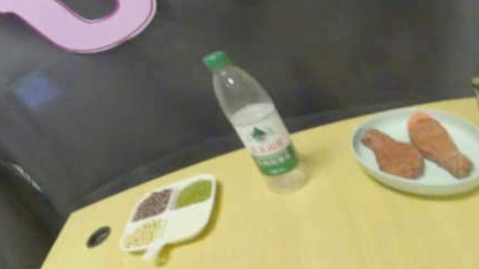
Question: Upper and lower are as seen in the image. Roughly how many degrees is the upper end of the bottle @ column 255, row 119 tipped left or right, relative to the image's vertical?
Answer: 29° left

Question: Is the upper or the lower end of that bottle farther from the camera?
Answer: lower

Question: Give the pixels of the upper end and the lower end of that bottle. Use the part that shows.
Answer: column 213, row 52 and column 290, row 190

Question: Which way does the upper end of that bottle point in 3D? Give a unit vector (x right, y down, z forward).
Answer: [-0.41, -0.89, -0.23]

